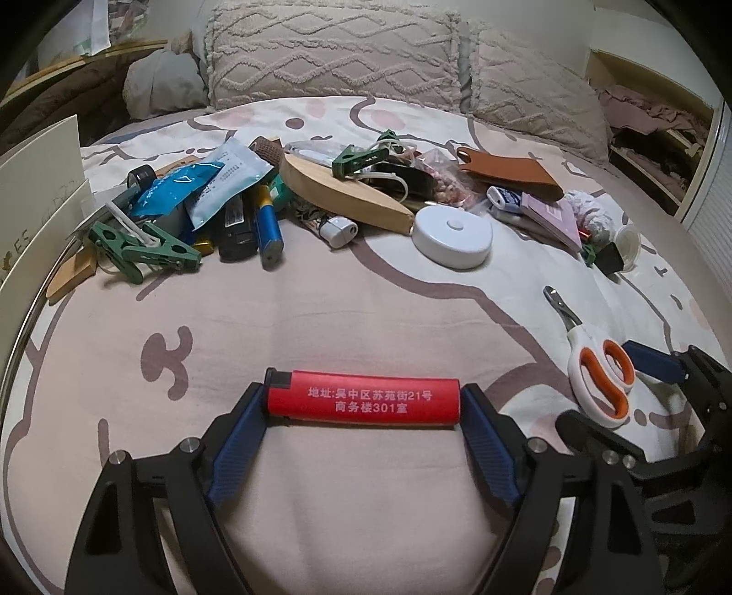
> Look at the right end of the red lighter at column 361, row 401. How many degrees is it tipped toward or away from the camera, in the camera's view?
1 deg away from the camera
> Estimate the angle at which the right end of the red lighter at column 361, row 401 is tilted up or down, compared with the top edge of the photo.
4 deg down
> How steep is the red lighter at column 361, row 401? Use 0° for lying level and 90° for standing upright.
2 deg
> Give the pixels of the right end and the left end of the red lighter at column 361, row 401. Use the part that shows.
column 461, row 404 and column 263, row 389
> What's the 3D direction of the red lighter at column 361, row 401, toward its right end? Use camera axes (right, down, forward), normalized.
x=1.00, y=0.08, z=0.00
